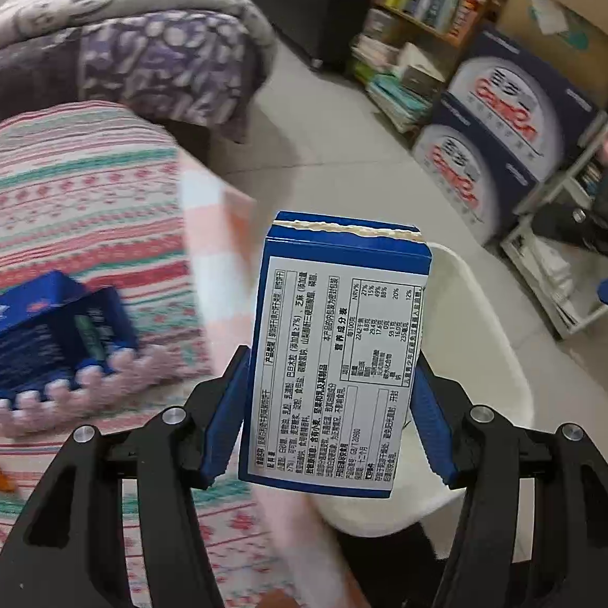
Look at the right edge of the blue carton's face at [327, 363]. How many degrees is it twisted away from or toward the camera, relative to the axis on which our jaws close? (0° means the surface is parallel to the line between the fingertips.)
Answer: 0 deg
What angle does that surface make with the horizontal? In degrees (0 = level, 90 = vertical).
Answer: 30 deg
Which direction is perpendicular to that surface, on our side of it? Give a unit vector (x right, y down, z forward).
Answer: x=-0.06, y=-0.02, z=-1.00
